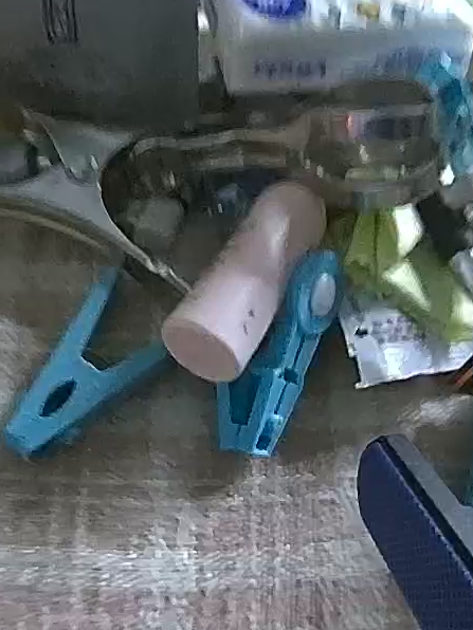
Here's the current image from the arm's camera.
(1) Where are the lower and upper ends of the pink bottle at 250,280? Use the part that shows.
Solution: 195,375 and 302,185
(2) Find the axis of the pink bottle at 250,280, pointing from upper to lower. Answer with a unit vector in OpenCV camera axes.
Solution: [-0.42, 0.74, -0.53]
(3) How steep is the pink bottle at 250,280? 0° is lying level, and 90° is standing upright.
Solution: 2°
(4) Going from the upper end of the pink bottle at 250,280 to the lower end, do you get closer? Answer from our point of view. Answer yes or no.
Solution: yes
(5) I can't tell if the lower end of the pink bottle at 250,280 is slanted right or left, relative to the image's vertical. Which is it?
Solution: left
